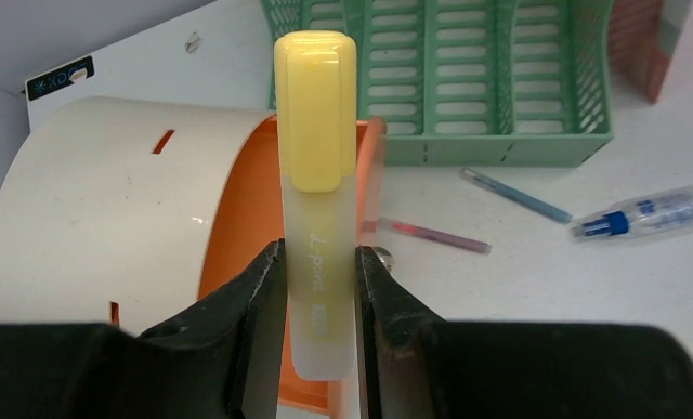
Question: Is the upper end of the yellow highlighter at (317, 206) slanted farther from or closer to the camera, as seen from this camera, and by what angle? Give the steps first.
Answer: Ends: upper (313, 31); lower (322, 380)
Axis, lower to upper (right, down, forward): (0.00, -0.92, -0.39)
Result: 26° closer

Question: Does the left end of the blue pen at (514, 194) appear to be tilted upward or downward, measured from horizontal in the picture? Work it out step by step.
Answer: Ends: left (462, 170); right (570, 221)
Result: up

